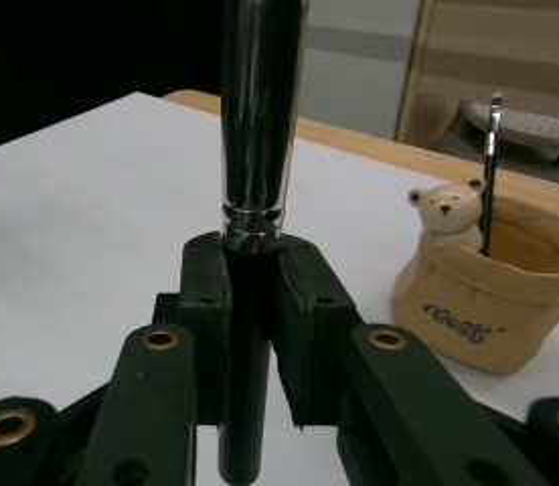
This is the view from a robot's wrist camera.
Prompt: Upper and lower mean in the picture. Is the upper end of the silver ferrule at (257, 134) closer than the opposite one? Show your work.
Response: Ends: upper (263, 0); lower (252, 252)
Axis, lower to upper (right, down, forward): x=0.07, y=-0.85, z=-0.52
Result: Yep.

